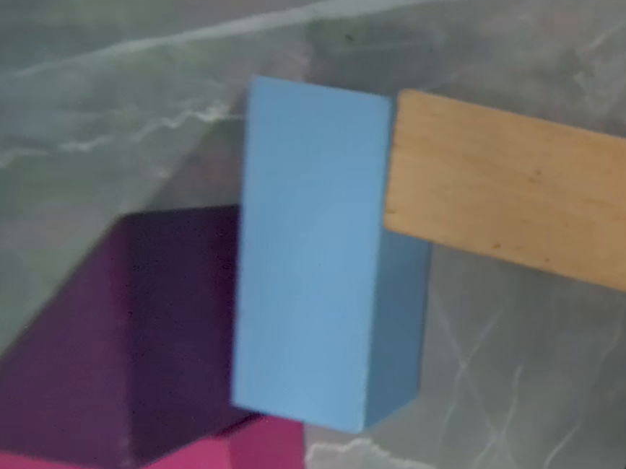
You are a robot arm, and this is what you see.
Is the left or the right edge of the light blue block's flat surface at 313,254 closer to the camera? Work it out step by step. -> Normal (right, down, forward): (-0.68, 0.13, -0.73)
Result: Right
